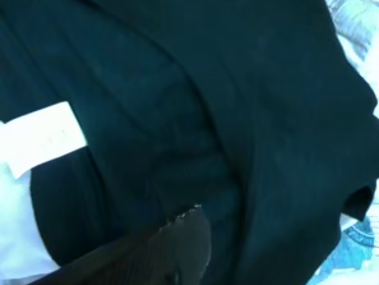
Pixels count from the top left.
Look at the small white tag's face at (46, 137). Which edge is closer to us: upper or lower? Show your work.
Normal (right, down, forward): (-0.01, -0.16, -0.99)
Result: Lower

